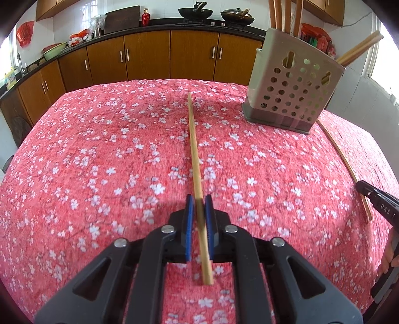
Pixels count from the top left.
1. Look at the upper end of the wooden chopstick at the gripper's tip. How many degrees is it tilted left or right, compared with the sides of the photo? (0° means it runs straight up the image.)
left by 6°
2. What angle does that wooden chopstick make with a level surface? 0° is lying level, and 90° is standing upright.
1°
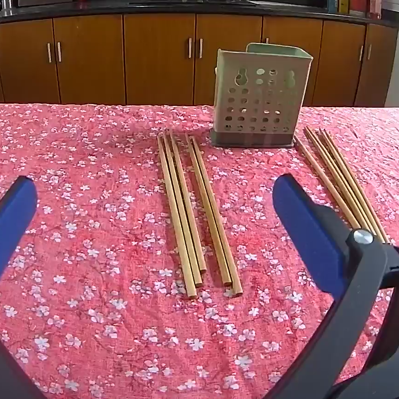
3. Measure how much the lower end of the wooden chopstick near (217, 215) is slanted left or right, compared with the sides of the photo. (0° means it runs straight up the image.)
right by 17°
